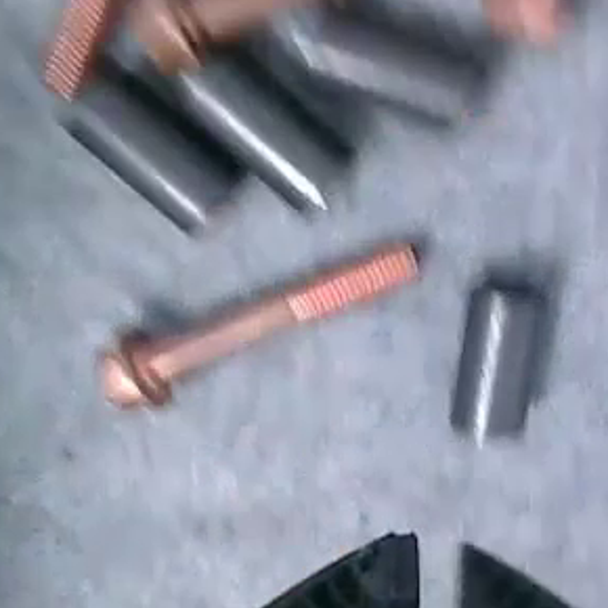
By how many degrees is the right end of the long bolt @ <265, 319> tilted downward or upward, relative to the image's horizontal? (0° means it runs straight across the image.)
23 degrees up
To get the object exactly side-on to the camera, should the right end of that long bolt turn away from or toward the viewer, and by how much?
Turn it 13 degrees away from the viewer
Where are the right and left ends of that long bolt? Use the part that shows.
<417, 254> and <102, 387>
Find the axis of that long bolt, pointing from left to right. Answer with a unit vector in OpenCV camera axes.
(0.90, -0.39, -0.19)
